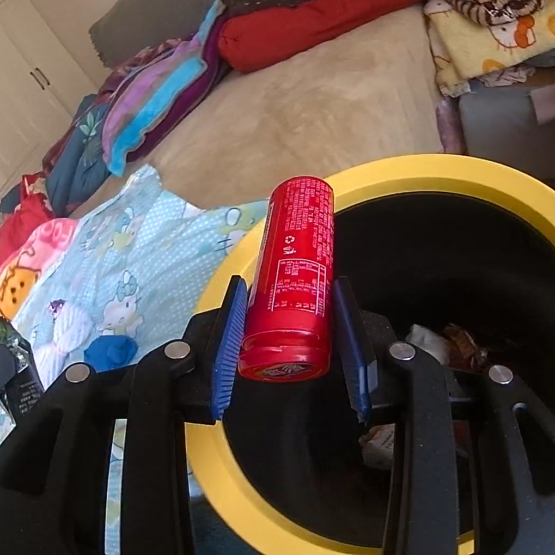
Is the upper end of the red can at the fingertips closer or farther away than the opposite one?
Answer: Farther away.
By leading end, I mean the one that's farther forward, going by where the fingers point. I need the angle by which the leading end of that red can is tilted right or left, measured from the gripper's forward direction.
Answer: 6 degrees right.
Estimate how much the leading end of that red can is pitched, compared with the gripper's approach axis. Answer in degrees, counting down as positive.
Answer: -30
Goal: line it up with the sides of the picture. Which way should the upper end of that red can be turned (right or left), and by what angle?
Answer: Turn it 6 degrees left.
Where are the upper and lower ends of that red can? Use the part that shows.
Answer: (303,175) and (283,383)
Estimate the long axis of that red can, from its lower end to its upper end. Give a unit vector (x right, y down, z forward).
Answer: (0.11, -0.84, 0.53)
